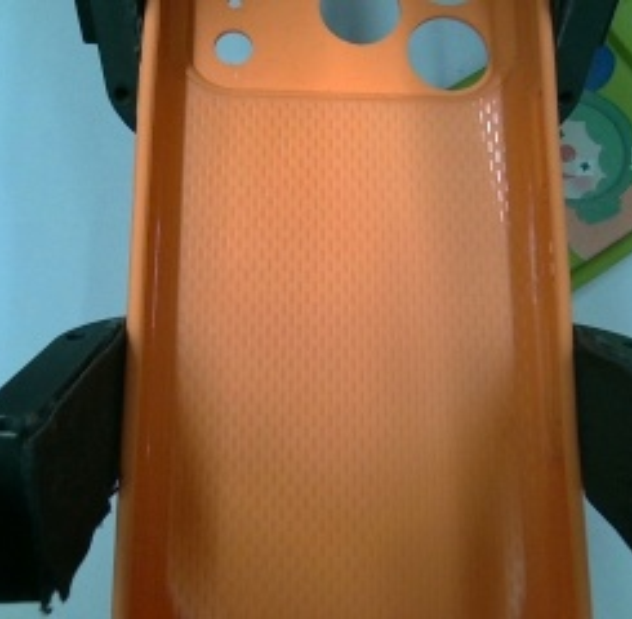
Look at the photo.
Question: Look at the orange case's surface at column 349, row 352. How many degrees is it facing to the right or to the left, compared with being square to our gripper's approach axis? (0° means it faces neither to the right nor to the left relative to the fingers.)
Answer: 1 degree right

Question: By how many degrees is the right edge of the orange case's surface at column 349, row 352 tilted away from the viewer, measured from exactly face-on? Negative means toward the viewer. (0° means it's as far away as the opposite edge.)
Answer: 7

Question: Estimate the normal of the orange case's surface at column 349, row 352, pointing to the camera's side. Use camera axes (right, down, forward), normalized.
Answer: [0.07, -0.18, -0.98]

